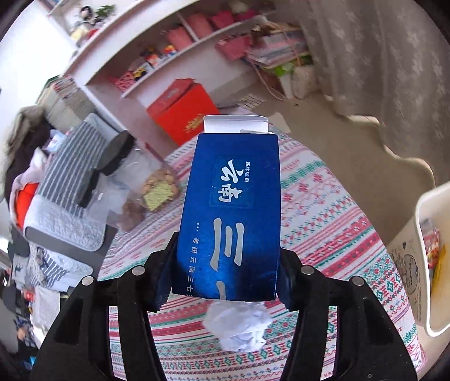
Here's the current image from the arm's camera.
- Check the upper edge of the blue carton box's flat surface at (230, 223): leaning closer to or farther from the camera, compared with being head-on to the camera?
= Farther
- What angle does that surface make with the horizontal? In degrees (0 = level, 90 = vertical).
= 23 degrees
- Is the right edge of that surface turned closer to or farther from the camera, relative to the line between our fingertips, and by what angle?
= 7 degrees closer
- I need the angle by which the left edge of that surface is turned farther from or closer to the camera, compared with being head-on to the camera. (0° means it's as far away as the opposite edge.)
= 5 degrees farther
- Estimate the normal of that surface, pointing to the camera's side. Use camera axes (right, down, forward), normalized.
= [-0.12, -0.35, -0.93]
